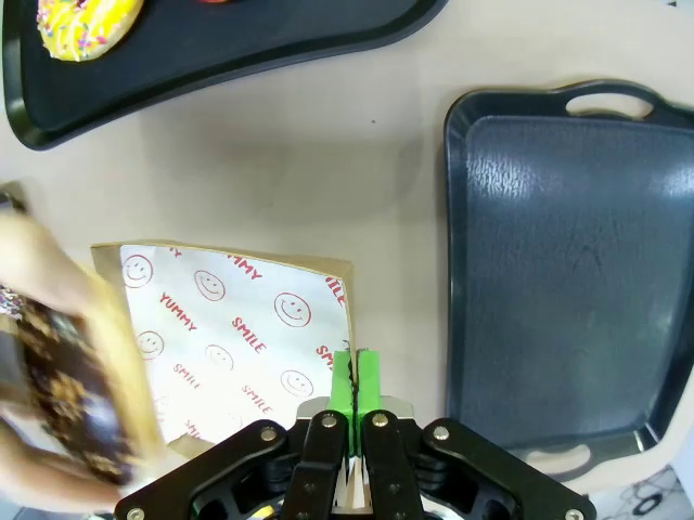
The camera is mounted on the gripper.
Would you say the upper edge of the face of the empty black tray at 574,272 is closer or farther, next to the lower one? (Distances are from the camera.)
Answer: closer
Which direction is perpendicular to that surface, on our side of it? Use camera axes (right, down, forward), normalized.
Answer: (-0.12, 0.34, -0.93)
